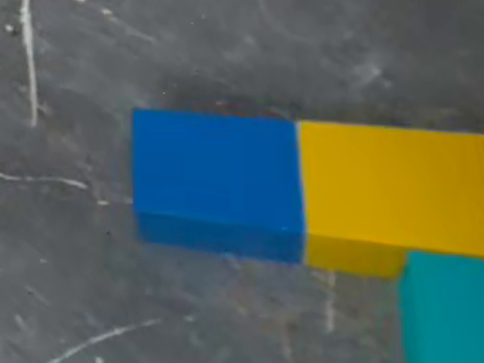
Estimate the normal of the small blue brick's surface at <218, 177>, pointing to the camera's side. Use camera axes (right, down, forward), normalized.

[0.03, -0.38, -0.92]

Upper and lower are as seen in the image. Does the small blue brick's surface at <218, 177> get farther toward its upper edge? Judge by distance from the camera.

Yep

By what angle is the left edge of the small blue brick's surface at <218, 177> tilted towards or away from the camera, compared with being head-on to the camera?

1° towards

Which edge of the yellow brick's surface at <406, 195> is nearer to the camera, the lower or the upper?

Lower

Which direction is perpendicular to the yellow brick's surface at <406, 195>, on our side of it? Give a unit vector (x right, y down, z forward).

[0.05, -0.38, -0.92]

